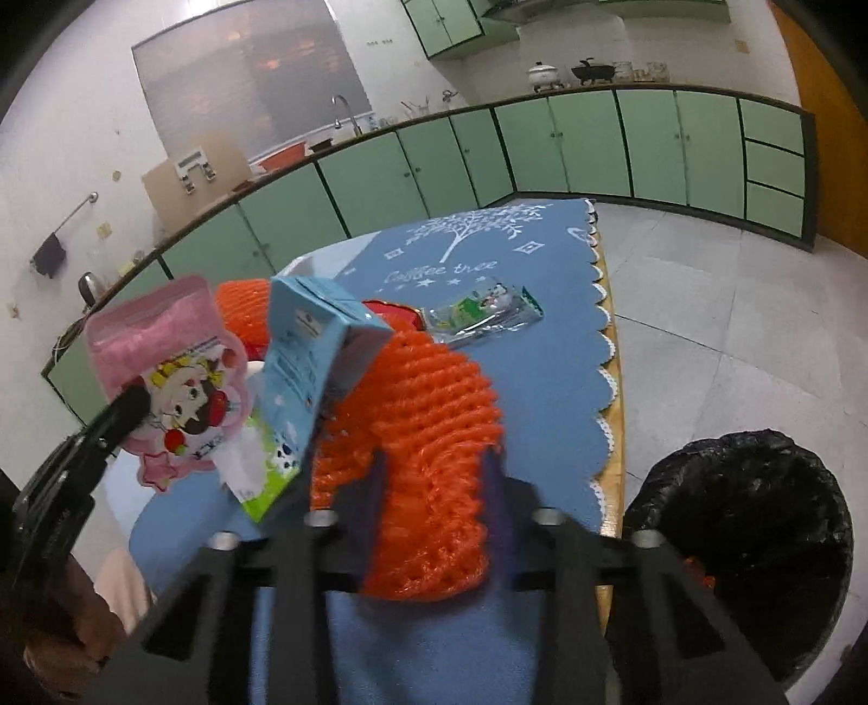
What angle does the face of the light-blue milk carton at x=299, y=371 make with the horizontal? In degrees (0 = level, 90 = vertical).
51 deg
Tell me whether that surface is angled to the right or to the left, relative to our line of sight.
to the left
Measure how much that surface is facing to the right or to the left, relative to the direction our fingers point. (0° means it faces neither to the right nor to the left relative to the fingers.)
to the left by 40 deg
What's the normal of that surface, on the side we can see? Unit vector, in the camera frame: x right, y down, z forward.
(-0.64, 0.02, -0.77)
